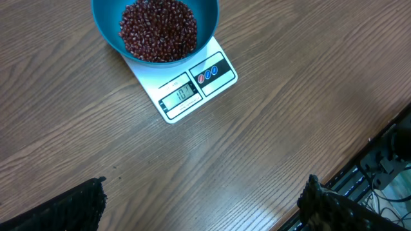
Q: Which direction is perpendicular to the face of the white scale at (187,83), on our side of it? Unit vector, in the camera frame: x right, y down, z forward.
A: x=0.21, y=-0.04, z=-0.98
